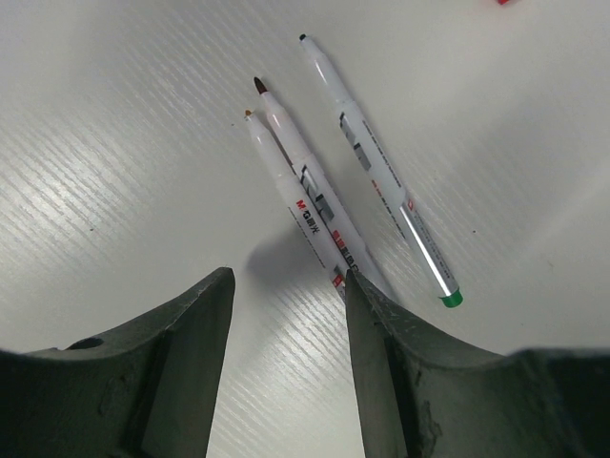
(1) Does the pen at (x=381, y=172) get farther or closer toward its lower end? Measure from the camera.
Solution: Farther
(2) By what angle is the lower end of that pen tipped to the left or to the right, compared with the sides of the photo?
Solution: Right by 29 deg
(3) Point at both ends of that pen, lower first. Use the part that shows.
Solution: (x=455, y=306) and (x=303, y=34)
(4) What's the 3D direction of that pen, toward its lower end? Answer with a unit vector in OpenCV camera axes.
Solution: [0.52, 0.83, 0.21]
